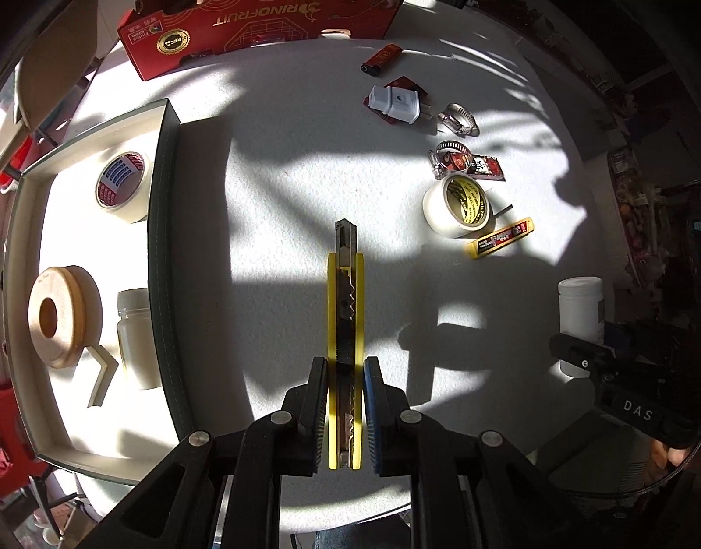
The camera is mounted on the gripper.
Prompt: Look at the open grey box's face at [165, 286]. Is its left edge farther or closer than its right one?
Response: closer

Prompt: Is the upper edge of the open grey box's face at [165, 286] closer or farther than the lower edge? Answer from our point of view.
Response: farther

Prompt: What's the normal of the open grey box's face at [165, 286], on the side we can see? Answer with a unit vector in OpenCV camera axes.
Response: [0.96, -0.10, 0.28]

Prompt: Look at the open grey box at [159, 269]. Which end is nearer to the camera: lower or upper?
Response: lower

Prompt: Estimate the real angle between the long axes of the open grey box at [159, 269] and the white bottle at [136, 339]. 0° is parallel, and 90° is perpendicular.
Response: 4°

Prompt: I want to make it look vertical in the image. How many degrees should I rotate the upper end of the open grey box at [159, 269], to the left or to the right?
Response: turn it 2° right

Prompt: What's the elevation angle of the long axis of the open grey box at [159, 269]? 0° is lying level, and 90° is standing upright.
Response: 1°

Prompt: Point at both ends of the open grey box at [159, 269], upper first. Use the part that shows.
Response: [177, 99] and [190, 438]

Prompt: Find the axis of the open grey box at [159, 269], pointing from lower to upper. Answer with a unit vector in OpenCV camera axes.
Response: [-0.13, -0.99, 0.09]

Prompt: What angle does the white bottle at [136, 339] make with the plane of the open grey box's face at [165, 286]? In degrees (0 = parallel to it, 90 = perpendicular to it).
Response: 1°

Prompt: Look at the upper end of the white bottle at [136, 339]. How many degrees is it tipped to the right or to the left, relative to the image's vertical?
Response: 8° left

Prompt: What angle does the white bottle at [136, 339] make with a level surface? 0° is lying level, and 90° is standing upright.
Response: 2°

